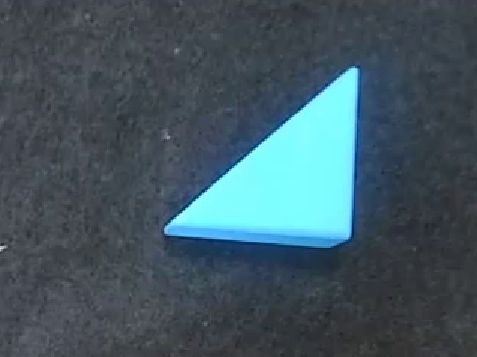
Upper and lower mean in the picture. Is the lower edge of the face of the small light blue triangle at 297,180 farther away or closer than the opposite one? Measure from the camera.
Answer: Closer.
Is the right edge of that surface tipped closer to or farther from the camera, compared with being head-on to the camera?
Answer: Farther from the camera.
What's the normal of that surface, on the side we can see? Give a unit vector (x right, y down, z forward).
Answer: (0.34, -0.21, -0.92)
